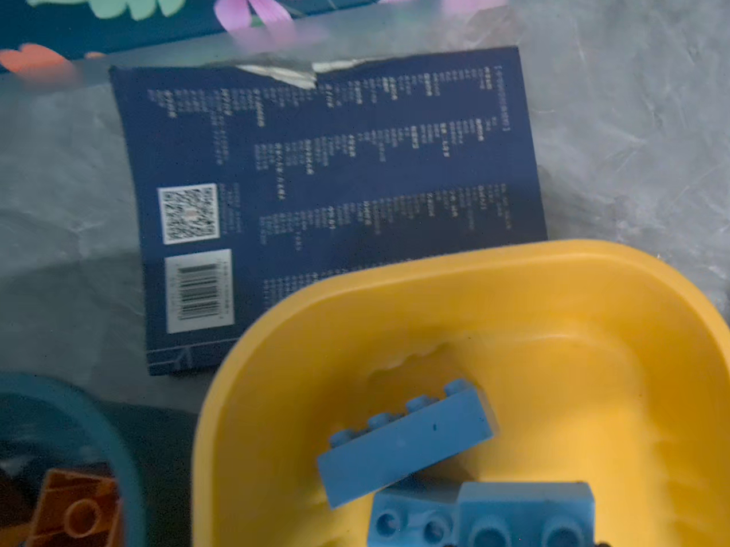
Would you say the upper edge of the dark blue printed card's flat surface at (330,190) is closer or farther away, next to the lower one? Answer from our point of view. farther away
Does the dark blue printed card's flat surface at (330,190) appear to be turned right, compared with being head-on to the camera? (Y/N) N
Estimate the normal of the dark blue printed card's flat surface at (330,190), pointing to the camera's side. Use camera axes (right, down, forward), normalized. [-0.37, -0.29, -0.88]
